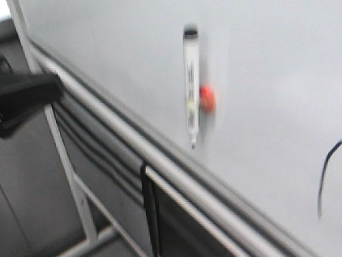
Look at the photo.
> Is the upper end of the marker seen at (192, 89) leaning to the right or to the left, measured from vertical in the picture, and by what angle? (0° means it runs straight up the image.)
Left by 1 deg.
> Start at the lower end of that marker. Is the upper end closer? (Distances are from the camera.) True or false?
True.
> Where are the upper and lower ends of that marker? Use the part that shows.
(190, 25) and (193, 147)
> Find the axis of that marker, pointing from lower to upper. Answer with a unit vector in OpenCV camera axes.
x=-0.06, y=-0.73, z=-0.68
